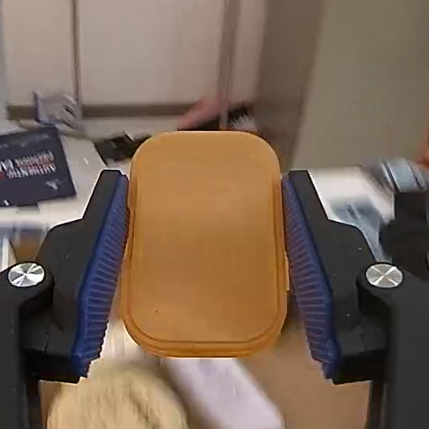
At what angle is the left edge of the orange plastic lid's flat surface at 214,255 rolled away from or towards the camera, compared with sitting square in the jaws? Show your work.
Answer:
Normal (right, down, forward): [0.02, -0.15, -0.99]
Line between the fingertips: [1.00, 0.00, 0.03]
Result: 1° away
